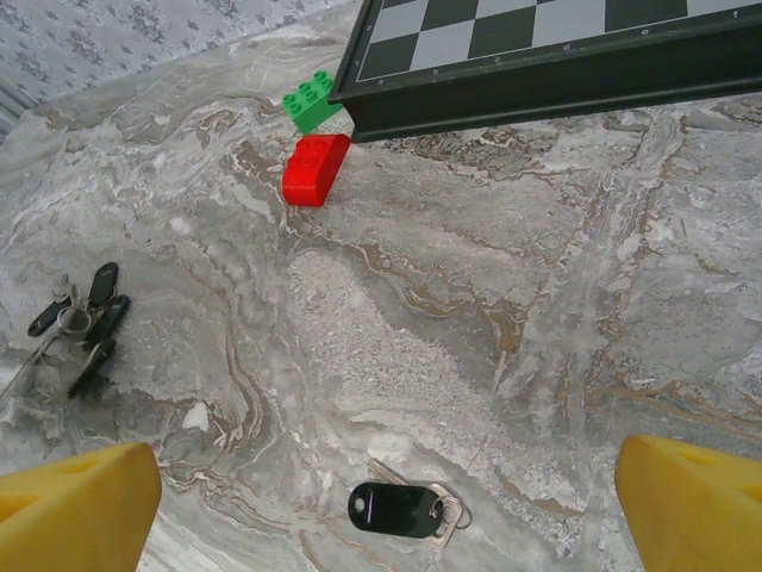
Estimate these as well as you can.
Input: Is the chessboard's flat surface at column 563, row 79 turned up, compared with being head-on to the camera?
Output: No
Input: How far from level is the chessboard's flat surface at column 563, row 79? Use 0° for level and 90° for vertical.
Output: 87°
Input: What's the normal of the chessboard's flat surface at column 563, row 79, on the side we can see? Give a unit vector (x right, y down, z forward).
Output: (-0.23, 0.87, -0.45)
